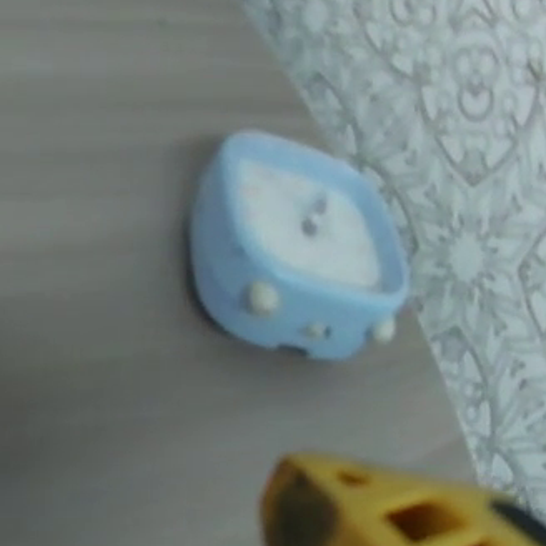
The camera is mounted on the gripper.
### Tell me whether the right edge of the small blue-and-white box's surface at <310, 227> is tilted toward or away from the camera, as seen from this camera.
Away.

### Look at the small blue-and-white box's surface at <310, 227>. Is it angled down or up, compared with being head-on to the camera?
Up.

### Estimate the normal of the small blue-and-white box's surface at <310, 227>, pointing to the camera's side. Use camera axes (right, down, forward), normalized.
x=0.50, y=-0.56, z=-0.66

